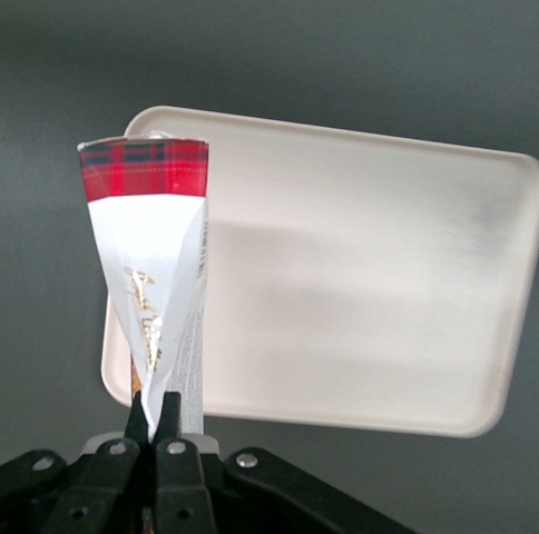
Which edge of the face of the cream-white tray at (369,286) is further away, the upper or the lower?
lower
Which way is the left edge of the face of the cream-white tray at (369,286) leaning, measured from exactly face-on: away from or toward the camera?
toward
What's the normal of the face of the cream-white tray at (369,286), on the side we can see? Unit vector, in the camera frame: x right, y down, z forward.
(0.22, 0.12, -0.97)
